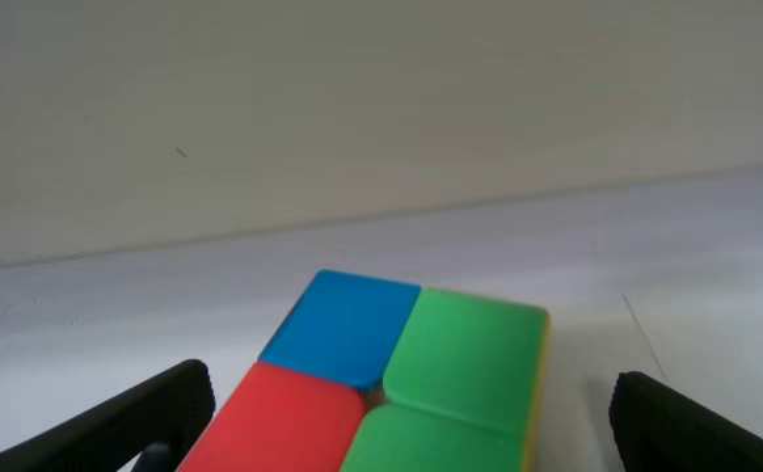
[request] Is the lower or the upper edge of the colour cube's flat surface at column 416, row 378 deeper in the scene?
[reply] The upper edge.
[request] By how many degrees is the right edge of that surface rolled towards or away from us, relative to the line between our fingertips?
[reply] Towards us by 3 degrees.
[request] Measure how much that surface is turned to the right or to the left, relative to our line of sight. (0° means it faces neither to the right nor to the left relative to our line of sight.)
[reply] To the left by 2 degrees.
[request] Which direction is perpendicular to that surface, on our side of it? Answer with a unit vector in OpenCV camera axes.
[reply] [-0.09, -0.75, -0.66]
